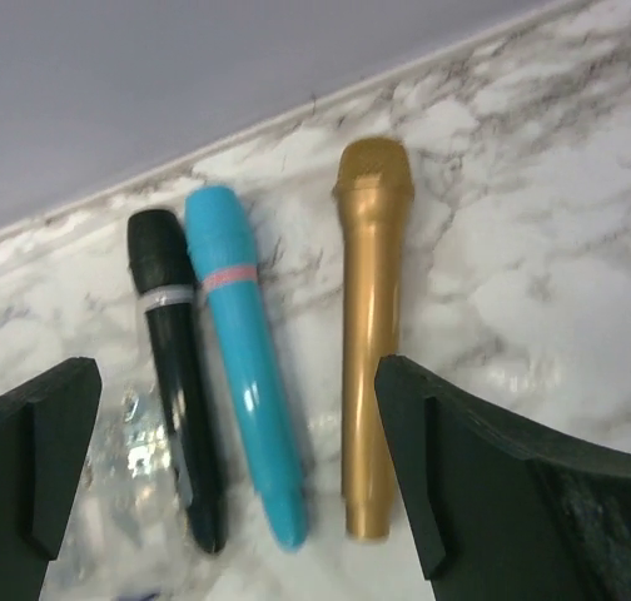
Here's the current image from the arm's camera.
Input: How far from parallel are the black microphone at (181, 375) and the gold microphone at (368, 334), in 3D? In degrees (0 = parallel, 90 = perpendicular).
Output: 15°
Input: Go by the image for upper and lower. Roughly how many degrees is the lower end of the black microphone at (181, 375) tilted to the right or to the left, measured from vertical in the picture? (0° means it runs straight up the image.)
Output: 9° right
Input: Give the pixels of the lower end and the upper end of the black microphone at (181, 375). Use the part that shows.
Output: (211, 554) and (154, 208)
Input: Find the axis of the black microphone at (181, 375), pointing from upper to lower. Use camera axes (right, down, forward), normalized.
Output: [0.21, 0.96, -0.16]
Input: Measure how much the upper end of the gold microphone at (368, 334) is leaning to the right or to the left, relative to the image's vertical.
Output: 2° right
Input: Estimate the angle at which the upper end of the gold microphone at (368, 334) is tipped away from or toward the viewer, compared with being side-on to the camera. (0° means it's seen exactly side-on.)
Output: 1° away
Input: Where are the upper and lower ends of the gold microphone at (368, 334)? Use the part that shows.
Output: (374, 138) and (360, 539)
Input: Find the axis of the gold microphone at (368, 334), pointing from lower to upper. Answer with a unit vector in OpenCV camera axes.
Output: [0.04, -1.00, 0.07]
